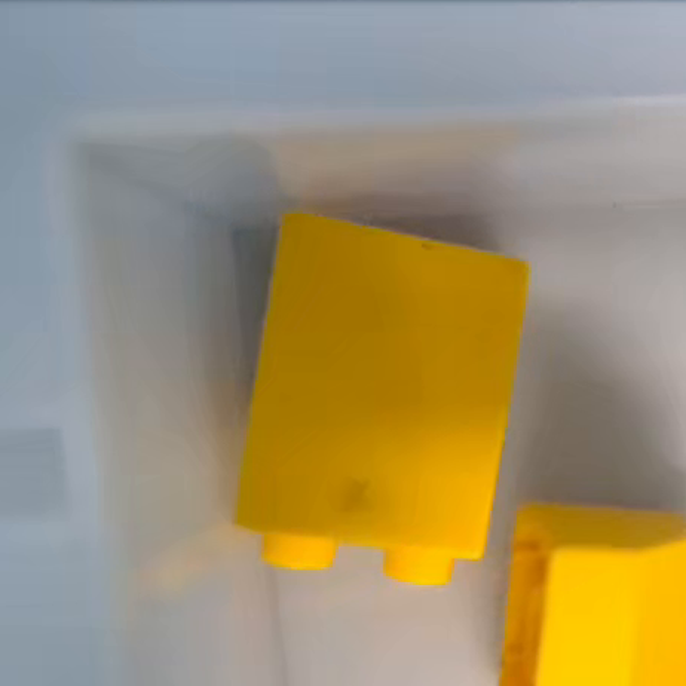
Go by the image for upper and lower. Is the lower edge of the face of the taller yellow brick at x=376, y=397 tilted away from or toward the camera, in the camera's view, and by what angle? 7° away from the camera
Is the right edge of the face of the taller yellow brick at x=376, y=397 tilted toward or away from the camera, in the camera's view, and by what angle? 3° toward the camera
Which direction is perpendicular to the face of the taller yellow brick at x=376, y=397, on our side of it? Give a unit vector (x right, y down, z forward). x=-0.09, y=0.08, z=-0.99
